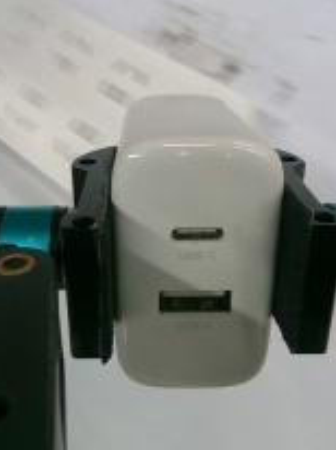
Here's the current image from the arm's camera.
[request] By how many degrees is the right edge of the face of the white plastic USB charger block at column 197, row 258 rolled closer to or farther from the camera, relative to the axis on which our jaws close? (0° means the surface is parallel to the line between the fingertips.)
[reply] Closer by 1°
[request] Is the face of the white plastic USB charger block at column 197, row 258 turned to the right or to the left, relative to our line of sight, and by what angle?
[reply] Right by 6°
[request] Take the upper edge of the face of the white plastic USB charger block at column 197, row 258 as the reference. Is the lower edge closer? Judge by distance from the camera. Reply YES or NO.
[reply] NO
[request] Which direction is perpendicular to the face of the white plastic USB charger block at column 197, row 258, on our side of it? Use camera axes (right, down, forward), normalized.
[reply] x=0.05, y=0.37, z=-0.93
